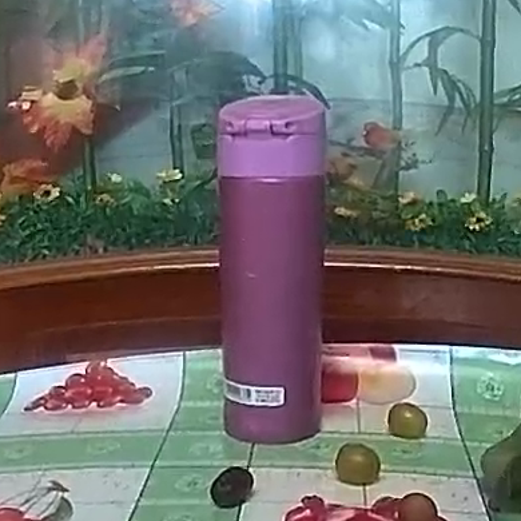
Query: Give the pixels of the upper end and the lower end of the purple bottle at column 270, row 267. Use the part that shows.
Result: column 268, row 95 and column 271, row 442
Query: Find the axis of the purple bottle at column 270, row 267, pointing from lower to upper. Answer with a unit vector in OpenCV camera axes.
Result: x=-0.02, y=-0.98, z=-0.18
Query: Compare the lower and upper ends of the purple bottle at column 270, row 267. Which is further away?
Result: Lower.
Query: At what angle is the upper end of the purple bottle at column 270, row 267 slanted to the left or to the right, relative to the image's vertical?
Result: 0°.
